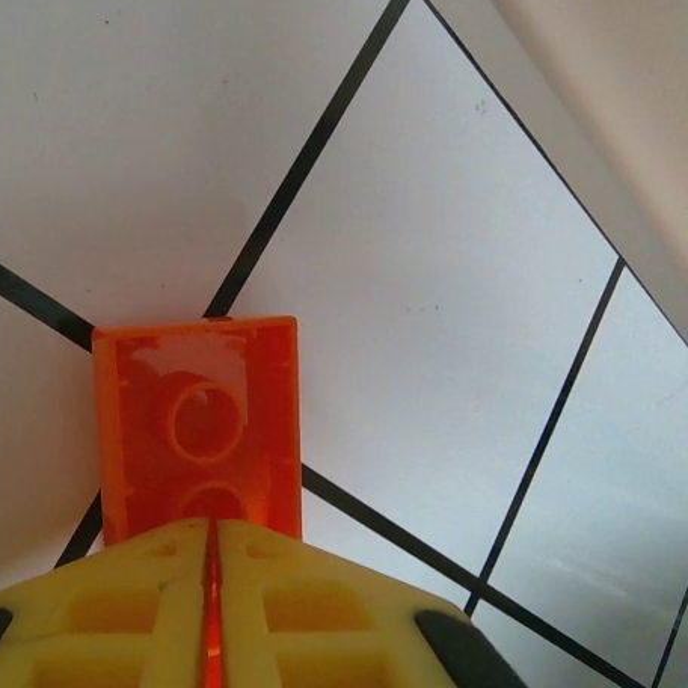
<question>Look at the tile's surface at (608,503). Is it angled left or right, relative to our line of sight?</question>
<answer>Right</answer>
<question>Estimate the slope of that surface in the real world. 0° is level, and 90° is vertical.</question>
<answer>0°</answer>
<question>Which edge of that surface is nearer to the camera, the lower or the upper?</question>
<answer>The upper edge</answer>
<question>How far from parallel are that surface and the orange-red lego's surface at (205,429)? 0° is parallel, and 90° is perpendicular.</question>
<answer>5°</answer>
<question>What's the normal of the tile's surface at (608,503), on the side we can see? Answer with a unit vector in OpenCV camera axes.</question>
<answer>x=0.65, y=0.09, z=-0.76</answer>
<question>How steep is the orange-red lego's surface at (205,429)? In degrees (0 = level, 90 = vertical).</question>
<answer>5°</answer>
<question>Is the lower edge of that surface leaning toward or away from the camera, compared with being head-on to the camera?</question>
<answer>Away</answer>
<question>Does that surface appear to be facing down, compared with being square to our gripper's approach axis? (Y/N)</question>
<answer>N</answer>
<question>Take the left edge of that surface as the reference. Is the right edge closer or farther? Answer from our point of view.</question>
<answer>Farther</answer>
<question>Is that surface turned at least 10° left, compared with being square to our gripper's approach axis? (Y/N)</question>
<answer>N</answer>
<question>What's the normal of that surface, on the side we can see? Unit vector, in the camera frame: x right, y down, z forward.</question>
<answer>x=0.57, y=0.09, z=-0.81</answer>
